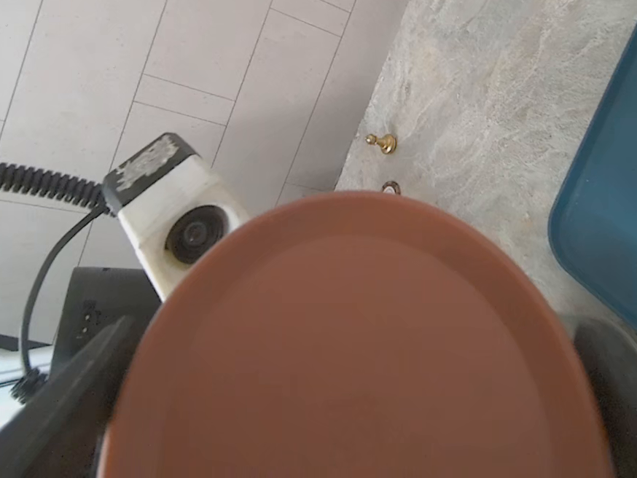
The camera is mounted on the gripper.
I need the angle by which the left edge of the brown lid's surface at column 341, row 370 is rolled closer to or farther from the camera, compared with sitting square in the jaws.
2° closer
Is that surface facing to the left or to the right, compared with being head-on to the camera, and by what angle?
0°
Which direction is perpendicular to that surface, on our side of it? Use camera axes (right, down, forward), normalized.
(-0.03, -0.20, -0.98)
